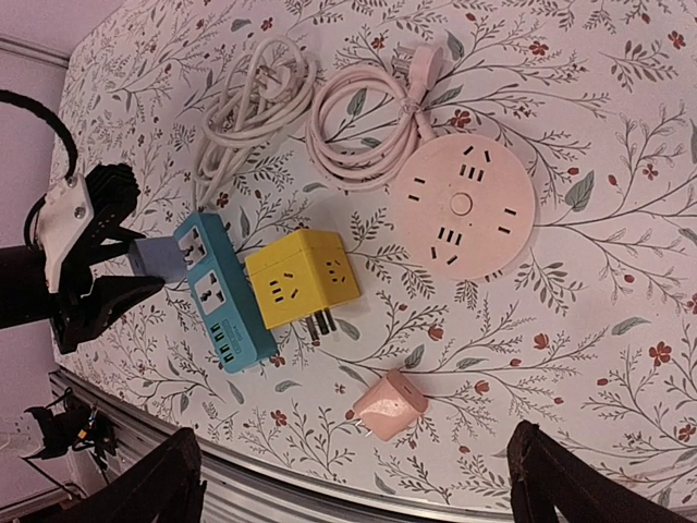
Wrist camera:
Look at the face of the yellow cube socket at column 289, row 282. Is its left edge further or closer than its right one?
Further
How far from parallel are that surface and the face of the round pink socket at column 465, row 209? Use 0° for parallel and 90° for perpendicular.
0 degrees
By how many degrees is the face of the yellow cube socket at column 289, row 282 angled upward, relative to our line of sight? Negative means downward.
-5
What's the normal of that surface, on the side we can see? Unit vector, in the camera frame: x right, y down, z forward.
[-0.42, 0.02, -0.90]
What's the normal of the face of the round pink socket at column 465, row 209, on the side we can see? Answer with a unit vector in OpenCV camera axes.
[-0.43, 0.02, -0.90]
